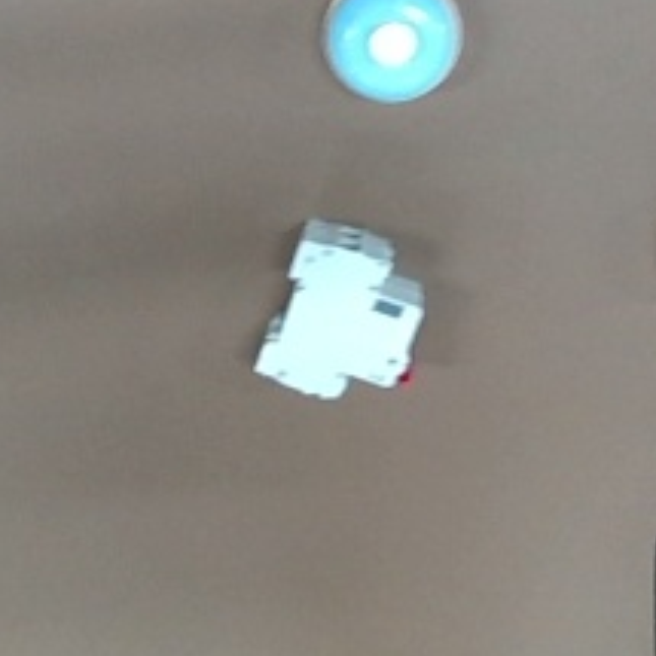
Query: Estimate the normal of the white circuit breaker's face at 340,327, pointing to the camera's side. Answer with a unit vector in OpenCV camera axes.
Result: [-0.07, 0.35, -0.93]
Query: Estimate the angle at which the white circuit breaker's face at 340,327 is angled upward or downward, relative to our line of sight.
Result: 21 deg down.
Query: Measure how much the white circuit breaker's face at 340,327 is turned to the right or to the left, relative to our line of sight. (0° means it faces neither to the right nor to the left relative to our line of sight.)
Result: 4 deg left.
